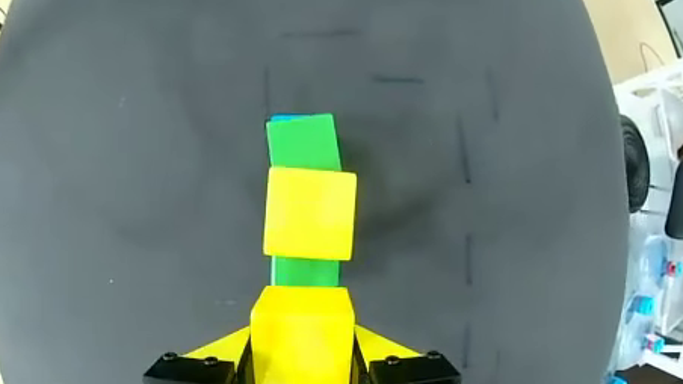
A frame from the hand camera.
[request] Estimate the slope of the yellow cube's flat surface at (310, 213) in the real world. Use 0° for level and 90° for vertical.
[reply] 1°.
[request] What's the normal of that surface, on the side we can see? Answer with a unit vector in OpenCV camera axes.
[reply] (0.09, -0.06, -0.99)
